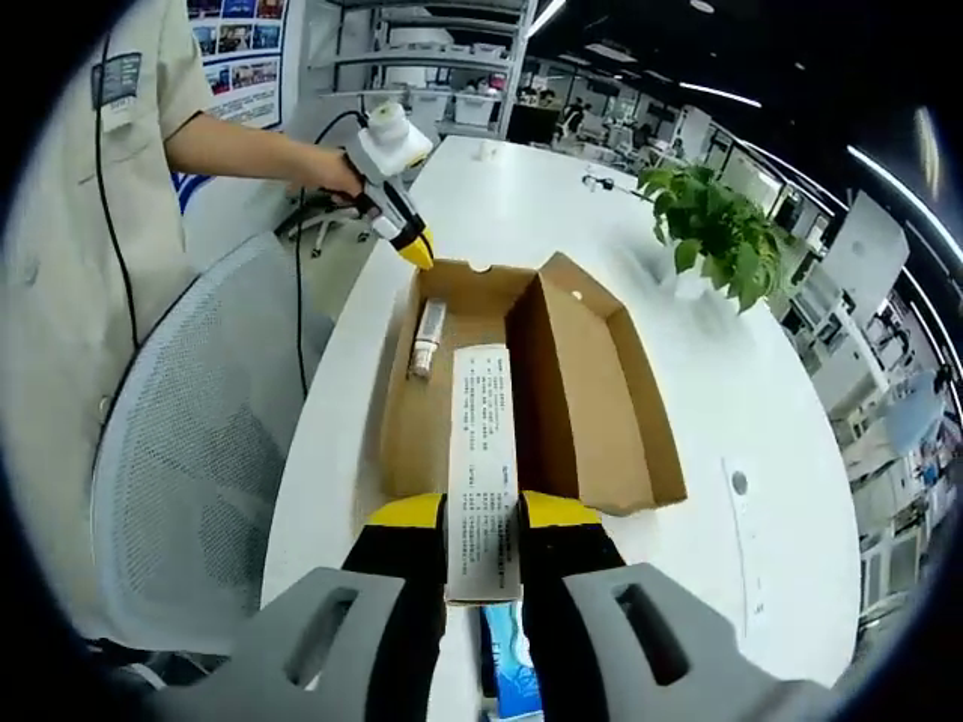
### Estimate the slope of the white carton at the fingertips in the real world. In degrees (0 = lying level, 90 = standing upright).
3°

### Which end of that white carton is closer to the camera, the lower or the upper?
Lower

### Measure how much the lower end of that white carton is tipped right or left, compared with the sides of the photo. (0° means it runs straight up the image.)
1° left

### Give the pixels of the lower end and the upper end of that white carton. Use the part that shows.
column 479, row 604 and column 485, row 344

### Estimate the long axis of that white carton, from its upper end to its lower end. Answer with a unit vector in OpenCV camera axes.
(-0.02, 0.74, -0.67)

